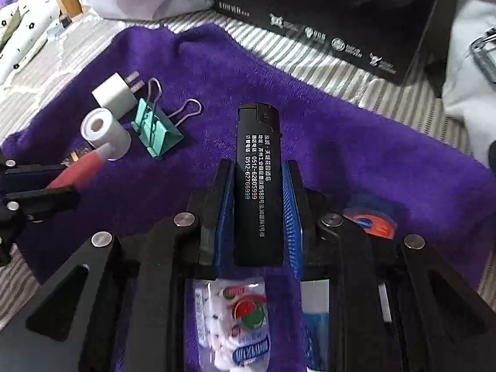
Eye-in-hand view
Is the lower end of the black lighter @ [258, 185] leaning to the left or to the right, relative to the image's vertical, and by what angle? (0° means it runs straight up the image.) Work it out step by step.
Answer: Ends: lower [255, 266]; upper [261, 103]
Result: left by 2 degrees
